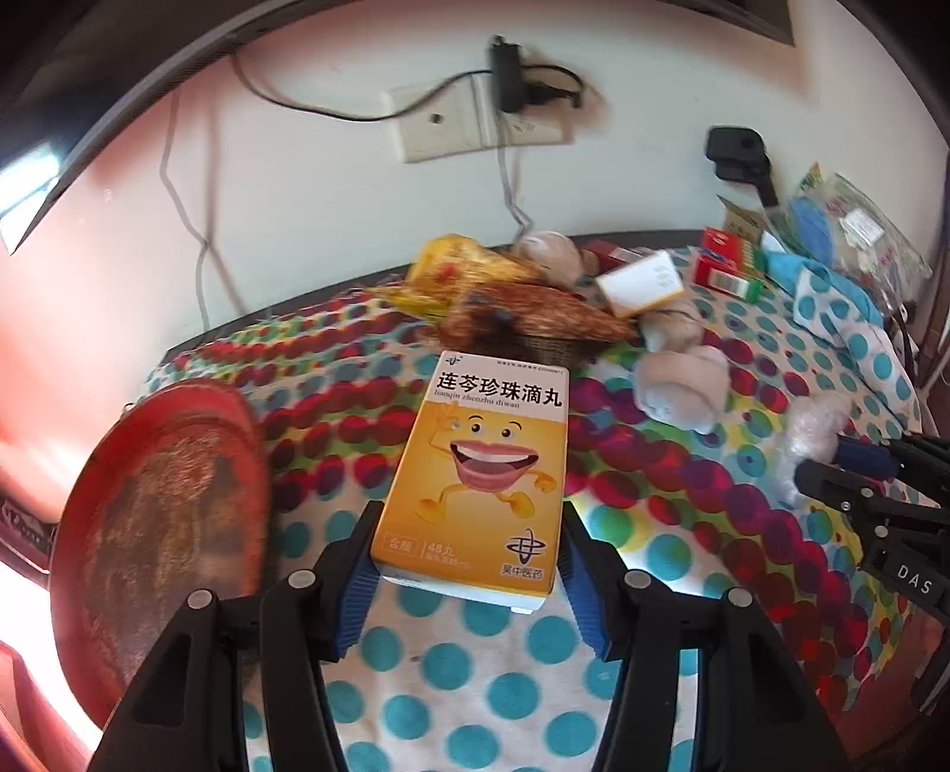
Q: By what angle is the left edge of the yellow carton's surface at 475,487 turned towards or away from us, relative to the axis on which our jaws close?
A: away by 1°
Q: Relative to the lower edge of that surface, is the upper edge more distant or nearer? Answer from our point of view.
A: more distant
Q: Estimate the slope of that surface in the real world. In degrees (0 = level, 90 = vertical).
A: 9°
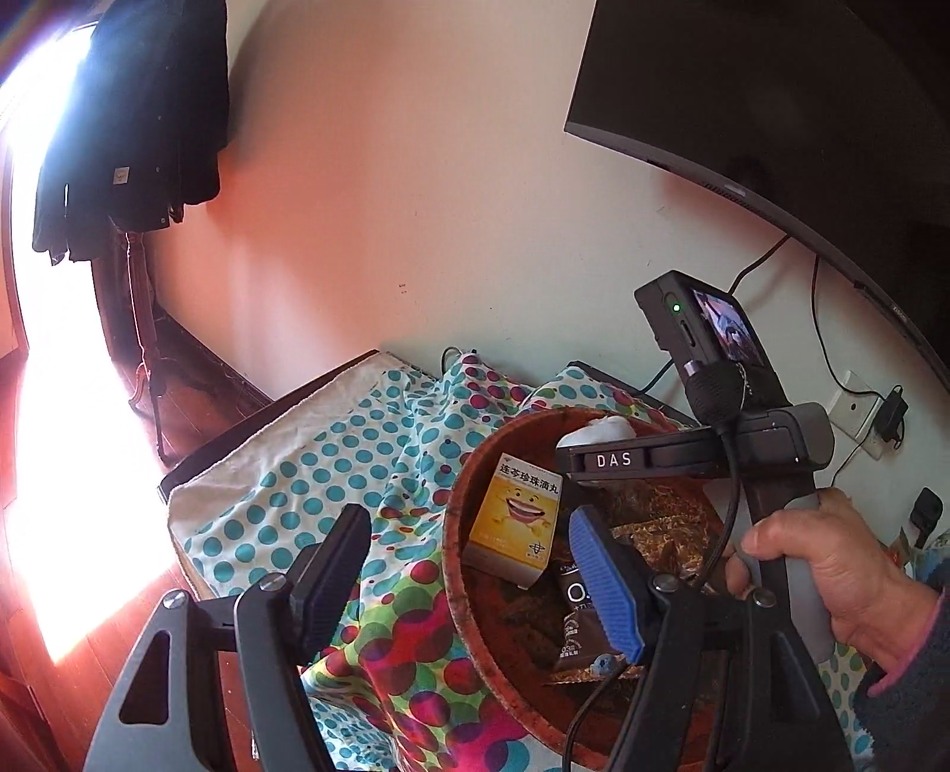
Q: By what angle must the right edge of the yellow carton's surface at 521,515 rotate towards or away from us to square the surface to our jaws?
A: turn it towards us by 13°
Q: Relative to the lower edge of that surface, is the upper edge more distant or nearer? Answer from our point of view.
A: more distant
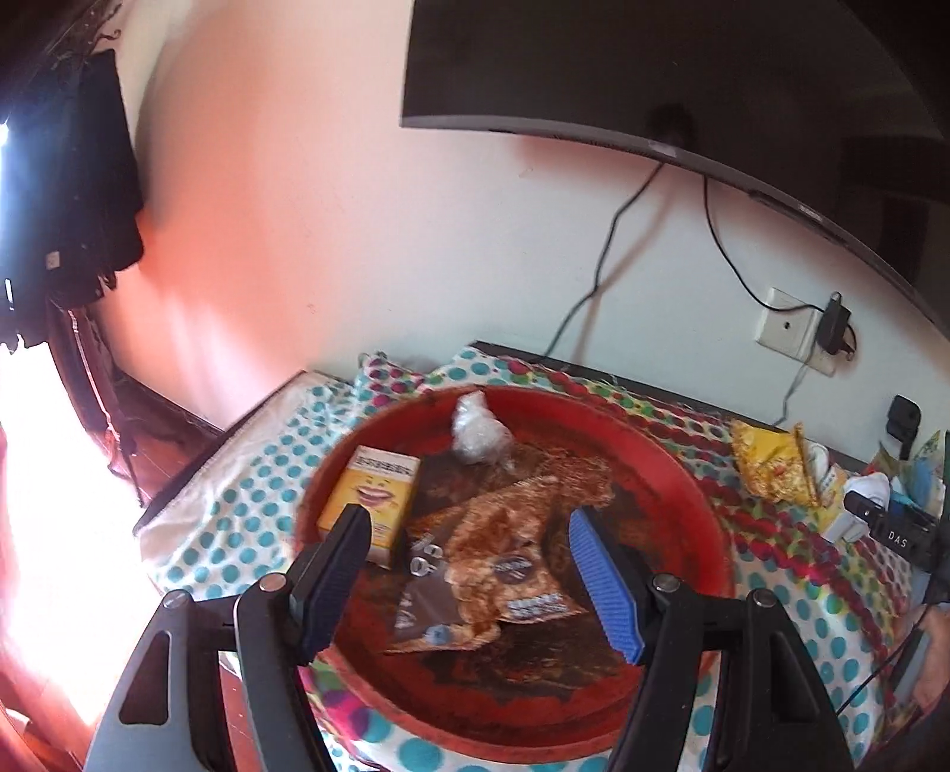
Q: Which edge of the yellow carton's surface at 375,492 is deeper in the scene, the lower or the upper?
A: upper
